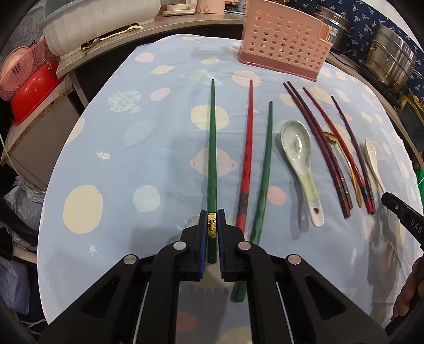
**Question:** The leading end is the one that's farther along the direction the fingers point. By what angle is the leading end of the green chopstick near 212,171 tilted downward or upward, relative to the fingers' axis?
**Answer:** Upward by 45 degrees

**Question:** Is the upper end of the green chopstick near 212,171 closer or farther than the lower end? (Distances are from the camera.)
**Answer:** Farther

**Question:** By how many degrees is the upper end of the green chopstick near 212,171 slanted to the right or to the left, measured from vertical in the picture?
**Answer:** 0 degrees

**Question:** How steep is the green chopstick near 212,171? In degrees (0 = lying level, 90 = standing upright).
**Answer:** 2 degrees

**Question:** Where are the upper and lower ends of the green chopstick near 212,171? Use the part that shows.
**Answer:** 213,79 and 211,263

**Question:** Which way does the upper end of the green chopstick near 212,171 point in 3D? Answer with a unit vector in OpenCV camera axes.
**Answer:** x=0.01, y=-0.87, z=0.49

